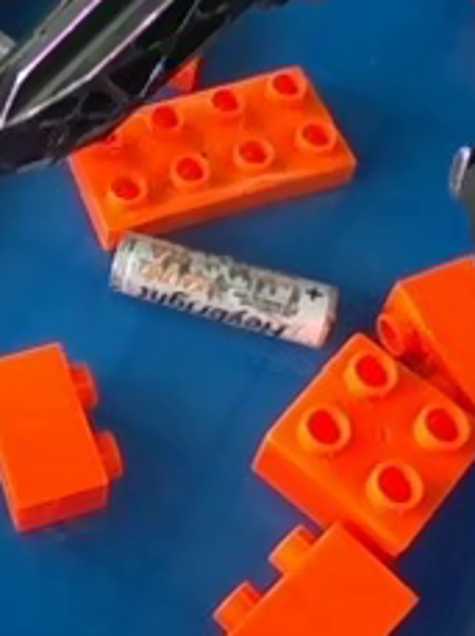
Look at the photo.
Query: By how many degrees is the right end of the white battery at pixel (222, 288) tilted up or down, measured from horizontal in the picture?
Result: down by 15 degrees
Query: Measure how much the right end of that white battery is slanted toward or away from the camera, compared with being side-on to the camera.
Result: toward the camera by 1 degree
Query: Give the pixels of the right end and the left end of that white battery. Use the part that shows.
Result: (334, 319) and (114, 259)
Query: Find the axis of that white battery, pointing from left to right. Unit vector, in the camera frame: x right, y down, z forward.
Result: (0.97, 0.26, 0.00)
